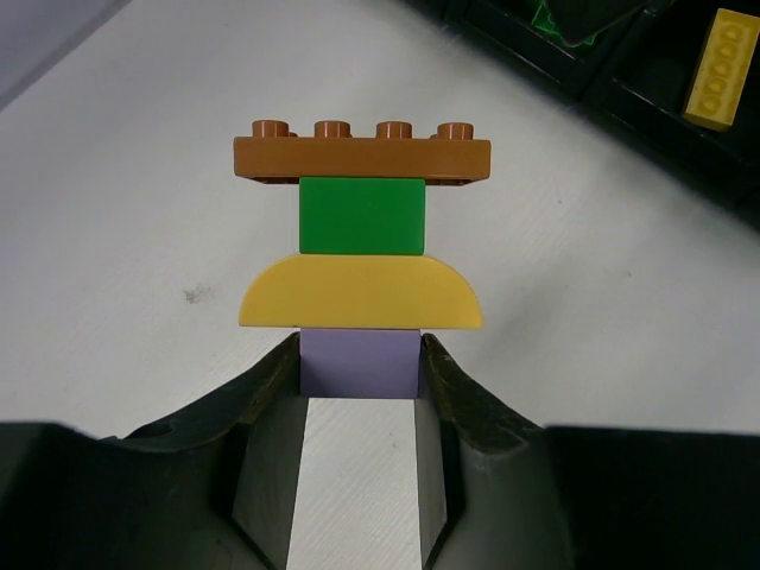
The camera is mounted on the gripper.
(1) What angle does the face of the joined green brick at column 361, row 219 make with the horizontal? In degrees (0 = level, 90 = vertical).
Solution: 20 deg.
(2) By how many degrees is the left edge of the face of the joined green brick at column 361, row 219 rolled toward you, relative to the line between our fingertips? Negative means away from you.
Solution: 1
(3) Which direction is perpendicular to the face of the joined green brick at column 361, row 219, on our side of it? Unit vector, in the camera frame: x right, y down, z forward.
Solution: (0.02, 0.07, -1.00)
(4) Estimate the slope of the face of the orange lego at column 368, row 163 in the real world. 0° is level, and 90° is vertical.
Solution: 23 deg.
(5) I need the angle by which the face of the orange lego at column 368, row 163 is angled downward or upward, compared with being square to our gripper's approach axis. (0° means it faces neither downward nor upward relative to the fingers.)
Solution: 43 deg up.
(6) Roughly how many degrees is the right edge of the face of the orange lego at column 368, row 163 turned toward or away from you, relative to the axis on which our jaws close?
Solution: 1 deg away.
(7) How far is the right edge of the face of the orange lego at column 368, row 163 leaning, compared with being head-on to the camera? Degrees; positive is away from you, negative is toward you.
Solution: 0
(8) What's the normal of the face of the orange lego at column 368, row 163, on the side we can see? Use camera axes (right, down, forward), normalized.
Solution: (0.02, 0.12, -0.99)
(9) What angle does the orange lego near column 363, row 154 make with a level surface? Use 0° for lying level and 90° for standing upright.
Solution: 6 deg.
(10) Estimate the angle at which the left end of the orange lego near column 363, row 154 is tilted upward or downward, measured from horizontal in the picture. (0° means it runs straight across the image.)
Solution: 0 deg.
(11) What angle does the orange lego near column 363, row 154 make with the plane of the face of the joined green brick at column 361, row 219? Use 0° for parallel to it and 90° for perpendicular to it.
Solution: 0 deg.
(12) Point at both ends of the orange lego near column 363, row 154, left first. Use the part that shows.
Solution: column 234, row 154 and column 490, row 154
